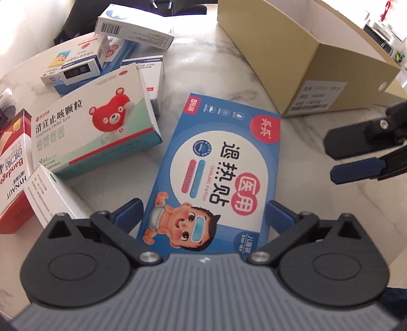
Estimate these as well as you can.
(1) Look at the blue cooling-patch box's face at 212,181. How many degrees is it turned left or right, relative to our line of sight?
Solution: 5° right
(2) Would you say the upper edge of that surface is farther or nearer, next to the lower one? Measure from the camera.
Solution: farther
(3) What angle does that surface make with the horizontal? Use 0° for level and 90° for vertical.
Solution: 1°
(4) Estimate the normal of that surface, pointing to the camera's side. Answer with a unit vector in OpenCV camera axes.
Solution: (0.04, -0.40, -0.92)
